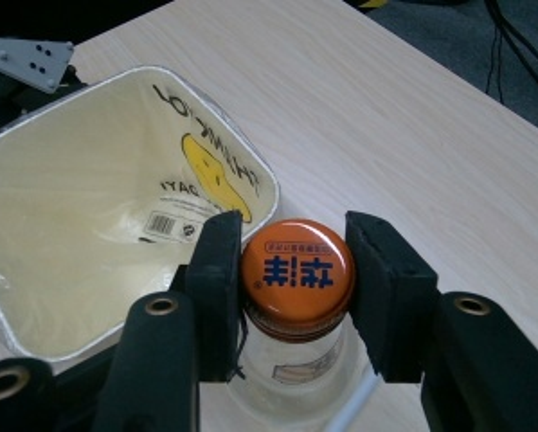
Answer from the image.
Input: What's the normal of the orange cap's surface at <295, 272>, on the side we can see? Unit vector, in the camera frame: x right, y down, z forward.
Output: [-0.01, -0.52, -0.85]
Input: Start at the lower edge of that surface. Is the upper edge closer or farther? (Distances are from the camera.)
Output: Farther.
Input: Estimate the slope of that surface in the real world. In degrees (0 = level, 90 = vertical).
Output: 2°.
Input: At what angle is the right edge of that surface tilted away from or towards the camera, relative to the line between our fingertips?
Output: Towards by 2°.
